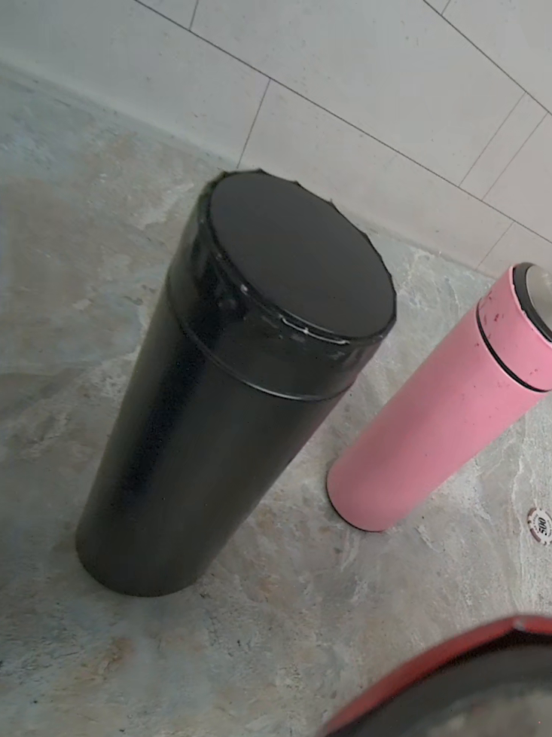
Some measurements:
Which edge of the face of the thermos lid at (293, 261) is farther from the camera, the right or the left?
Right
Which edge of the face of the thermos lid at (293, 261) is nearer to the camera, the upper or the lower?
Lower
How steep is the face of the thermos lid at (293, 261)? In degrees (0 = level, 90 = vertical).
1°
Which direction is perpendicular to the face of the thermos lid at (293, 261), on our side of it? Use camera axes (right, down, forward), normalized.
[0.37, -0.56, -0.75]
